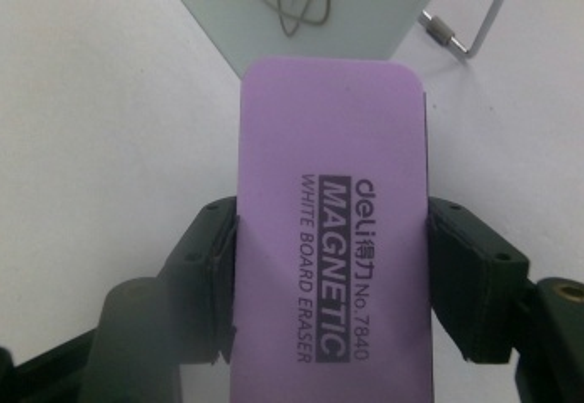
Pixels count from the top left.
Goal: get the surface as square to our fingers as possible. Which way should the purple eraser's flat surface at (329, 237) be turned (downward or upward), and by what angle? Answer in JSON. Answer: {"turn": "down", "degrees": 24}
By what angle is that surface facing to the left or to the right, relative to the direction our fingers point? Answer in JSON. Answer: {"direction": "right", "degrees": 2}
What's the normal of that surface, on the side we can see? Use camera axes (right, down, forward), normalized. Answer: x=0.02, y=-0.11, z=-0.99
